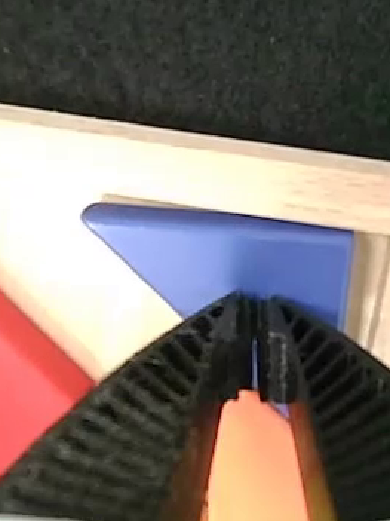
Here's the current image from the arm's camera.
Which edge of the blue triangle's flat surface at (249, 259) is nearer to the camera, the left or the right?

right

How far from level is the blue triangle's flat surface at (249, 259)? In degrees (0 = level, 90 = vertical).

2 deg

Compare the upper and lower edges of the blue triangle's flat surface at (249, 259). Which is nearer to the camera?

upper

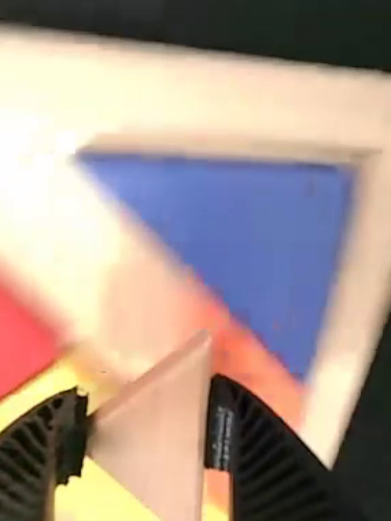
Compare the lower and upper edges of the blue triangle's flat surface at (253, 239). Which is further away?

lower

